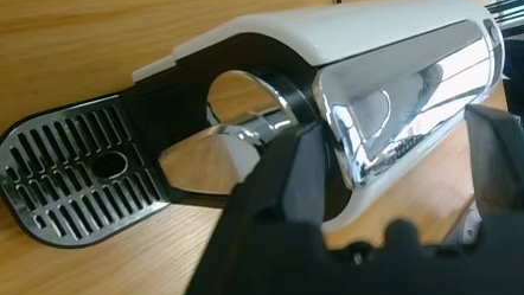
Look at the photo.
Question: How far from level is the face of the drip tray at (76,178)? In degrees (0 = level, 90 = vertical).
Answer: 1°

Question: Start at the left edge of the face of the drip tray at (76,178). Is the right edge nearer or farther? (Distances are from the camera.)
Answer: Farther

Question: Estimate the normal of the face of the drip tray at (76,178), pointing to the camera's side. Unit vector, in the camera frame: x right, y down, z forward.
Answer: (0.56, -0.02, -0.83)

